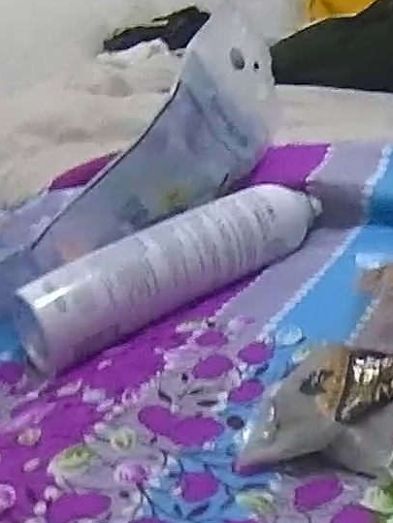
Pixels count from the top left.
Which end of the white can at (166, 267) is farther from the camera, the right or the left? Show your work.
Ends: left (21, 343); right (318, 204)
Axis, right to left (right, down, forward): [-0.80, 0.34, -0.50]
Result: Right

